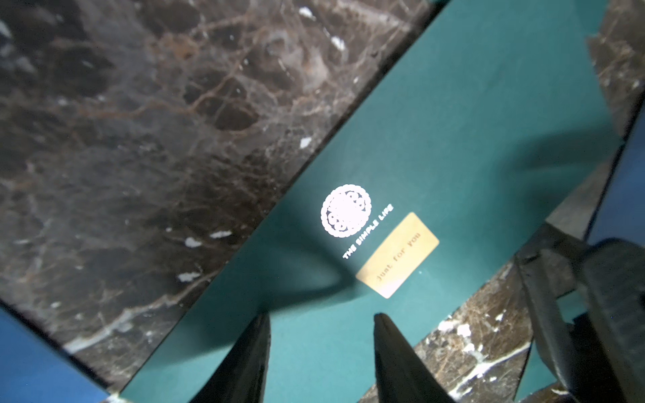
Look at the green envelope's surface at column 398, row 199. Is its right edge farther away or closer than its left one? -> farther away
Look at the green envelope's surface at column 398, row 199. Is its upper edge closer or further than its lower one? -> closer
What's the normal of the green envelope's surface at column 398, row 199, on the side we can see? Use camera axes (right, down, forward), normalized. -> x=0.27, y=0.35, z=-0.89
